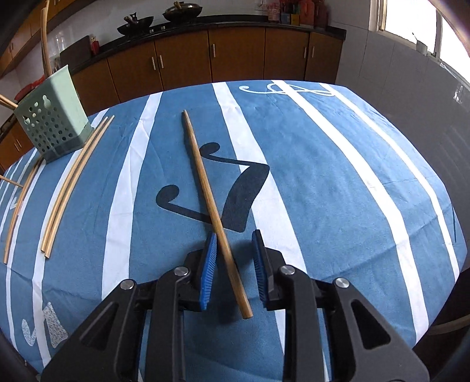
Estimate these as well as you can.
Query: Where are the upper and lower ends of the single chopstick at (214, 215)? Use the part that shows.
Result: (185, 110) and (249, 318)
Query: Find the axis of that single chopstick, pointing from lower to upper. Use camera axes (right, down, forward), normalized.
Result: [-0.31, -0.74, 0.59]
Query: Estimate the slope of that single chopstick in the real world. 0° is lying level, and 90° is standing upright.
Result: 1°.
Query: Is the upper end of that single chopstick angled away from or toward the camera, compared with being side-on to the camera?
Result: Away from the camera.
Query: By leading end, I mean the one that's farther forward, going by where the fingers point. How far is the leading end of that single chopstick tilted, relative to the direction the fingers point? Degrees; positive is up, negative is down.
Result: 37
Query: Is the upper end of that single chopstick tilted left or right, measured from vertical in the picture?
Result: Left.
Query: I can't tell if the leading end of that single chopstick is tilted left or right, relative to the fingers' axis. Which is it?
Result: Left.
